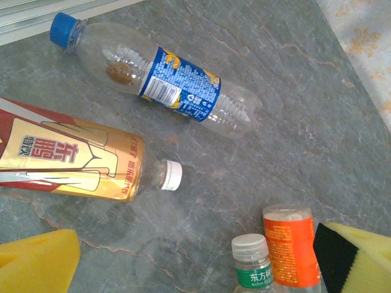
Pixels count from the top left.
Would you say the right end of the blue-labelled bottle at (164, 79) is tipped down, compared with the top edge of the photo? Yes
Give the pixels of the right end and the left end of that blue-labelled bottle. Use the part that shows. (258, 124) and (52, 25)
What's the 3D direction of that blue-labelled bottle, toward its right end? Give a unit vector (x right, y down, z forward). [0.89, 0.38, 0.27]
